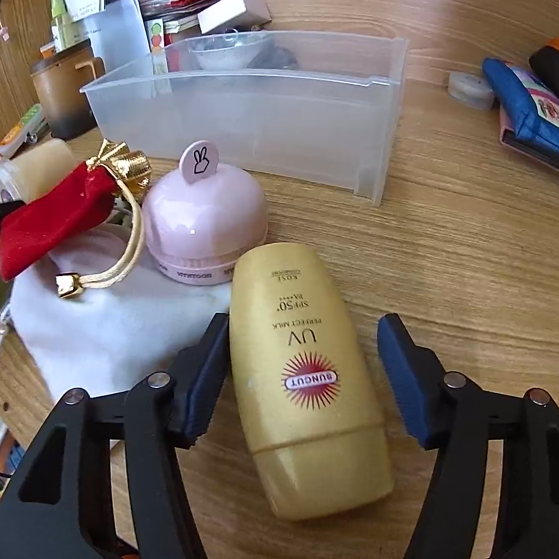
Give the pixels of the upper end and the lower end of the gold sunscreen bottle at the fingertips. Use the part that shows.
(273, 243) and (336, 512)
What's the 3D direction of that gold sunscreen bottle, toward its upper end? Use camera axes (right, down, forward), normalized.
(-0.17, -0.81, 0.56)
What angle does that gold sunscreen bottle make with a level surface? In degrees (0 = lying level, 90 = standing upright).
2°
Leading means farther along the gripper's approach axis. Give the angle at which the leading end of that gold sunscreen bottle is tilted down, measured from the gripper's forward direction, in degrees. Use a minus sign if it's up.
-35
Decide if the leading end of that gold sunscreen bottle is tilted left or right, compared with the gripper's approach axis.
left
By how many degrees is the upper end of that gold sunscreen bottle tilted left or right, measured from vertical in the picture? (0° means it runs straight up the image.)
13° left
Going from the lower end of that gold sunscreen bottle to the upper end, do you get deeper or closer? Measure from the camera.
deeper
